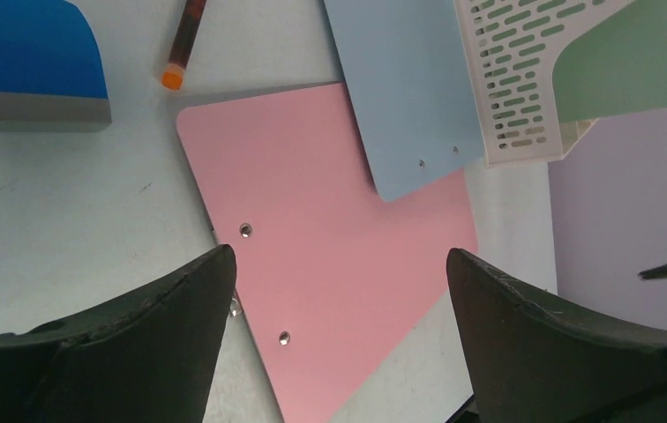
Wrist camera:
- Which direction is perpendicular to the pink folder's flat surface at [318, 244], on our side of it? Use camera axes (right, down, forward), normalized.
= [0.71, -0.06, -0.71]
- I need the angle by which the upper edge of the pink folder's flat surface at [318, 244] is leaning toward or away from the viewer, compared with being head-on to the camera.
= 0 deg.
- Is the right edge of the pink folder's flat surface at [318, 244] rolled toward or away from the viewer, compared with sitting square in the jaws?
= Away.
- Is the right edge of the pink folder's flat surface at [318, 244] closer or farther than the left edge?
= Farther.
